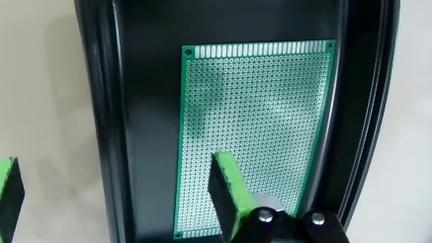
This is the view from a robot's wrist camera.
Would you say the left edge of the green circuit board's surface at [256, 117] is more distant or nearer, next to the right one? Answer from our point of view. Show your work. Normal (right, down, forward): x=0.27, y=0.48, z=-0.83
Result: Nearer.
